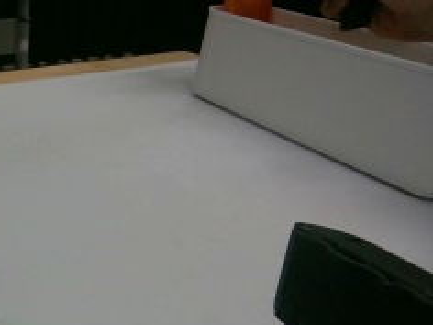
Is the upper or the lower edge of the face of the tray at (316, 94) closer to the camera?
upper

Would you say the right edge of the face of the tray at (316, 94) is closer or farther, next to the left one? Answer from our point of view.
closer

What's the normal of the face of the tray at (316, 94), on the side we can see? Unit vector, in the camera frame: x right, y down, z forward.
(-0.59, 0.24, -0.77)

